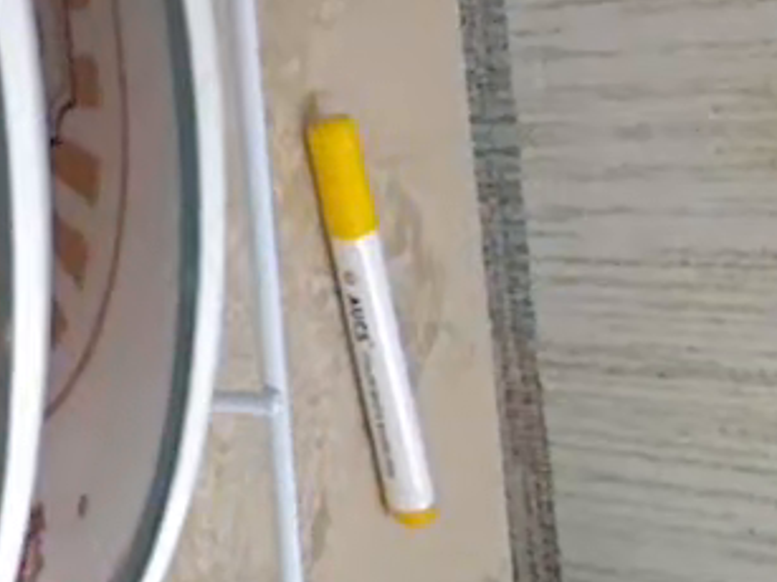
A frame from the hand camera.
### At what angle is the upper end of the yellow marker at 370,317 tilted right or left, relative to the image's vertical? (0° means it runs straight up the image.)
Left by 12°

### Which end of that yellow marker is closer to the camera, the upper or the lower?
Upper

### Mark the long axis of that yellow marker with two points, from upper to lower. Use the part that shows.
327,115 and 415,526

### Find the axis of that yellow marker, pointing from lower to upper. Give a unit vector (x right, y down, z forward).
(-0.18, -0.89, -0.42)

